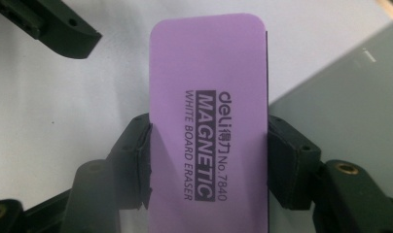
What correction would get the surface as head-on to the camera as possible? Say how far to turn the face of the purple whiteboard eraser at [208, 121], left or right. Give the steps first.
Normal (right, down, forward): [-0.13, -0.02, -0.99]
Result: turn it 4° right
